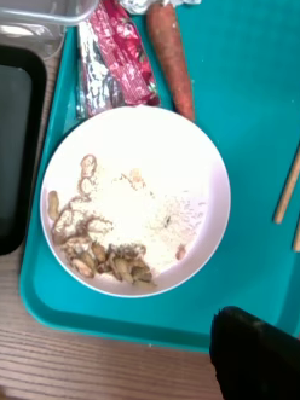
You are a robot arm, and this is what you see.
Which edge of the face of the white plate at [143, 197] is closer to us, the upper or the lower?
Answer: upper
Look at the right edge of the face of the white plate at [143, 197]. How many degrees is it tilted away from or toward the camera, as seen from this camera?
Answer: 21° away
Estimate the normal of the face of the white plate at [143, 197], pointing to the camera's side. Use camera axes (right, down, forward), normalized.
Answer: (0.37, 0.14, -0.92)
